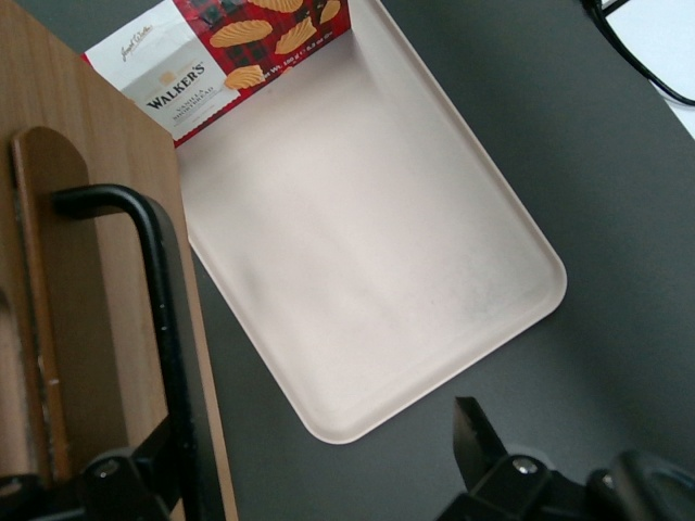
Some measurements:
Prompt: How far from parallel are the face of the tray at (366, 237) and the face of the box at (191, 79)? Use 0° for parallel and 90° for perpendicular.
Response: 87 degrees

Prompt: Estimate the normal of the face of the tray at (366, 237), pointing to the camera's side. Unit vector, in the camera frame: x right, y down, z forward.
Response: [-0.06, -0.04, -1.00]

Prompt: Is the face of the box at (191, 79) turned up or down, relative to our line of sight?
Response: Down

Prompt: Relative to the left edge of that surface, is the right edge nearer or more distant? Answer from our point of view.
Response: More distant

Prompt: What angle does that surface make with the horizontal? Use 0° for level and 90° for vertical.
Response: 87 degrees

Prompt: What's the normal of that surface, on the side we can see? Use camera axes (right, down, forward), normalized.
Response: [0.59, 0.80, -0.13]

